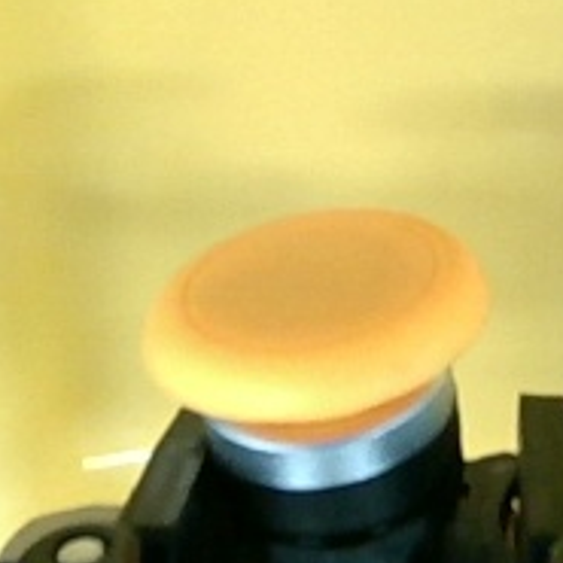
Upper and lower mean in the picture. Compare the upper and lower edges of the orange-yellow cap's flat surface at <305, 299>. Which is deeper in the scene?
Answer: The upper edge.
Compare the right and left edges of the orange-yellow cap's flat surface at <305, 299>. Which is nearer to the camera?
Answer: The right edge.
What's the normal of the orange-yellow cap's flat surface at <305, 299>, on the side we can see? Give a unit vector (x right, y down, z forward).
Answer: (-0.18, -0.80, -0.57)
